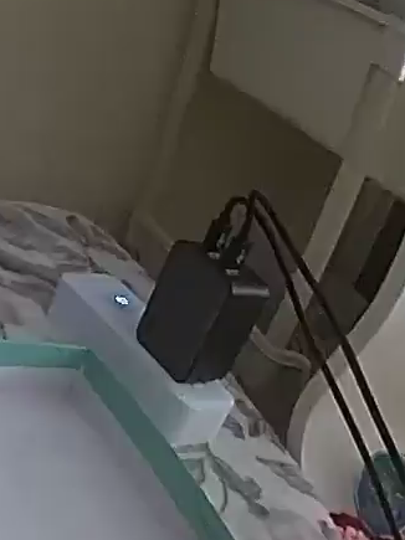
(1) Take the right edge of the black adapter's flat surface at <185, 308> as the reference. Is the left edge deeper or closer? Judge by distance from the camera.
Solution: deeper
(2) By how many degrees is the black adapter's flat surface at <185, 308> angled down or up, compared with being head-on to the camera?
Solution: 4 degrees down
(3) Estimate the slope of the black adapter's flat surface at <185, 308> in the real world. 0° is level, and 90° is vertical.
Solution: 88 degrees
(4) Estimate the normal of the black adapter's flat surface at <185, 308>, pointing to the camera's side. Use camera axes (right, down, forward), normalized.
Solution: (-0.57, 0.03, -0.82)
